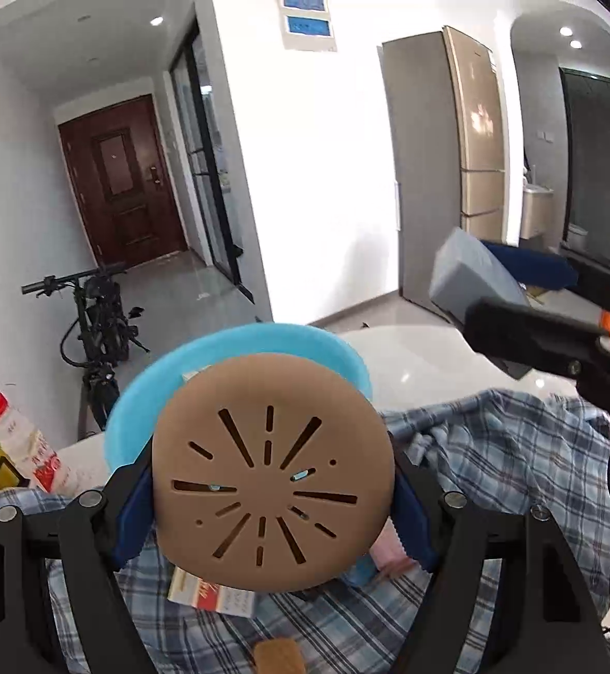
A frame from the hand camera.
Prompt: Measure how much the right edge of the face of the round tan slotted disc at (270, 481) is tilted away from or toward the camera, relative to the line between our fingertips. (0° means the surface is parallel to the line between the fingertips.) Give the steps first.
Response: Normal (right, down, forward): x=0.08, y=-0.18, z=-0.98
Line between the fingertips: x=0.99, y=0.01, z=0.11
Result: 2 degrees toward.

